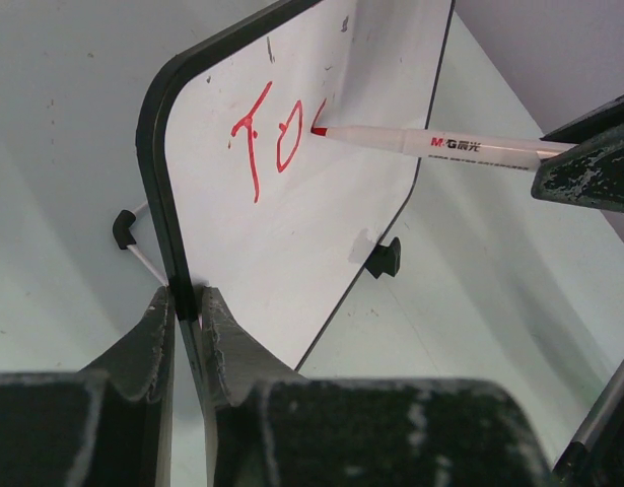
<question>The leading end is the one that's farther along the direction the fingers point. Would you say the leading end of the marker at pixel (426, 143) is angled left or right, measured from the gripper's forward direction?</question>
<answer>left</answer>
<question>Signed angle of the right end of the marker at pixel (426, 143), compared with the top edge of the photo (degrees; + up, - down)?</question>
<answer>-7</answer>
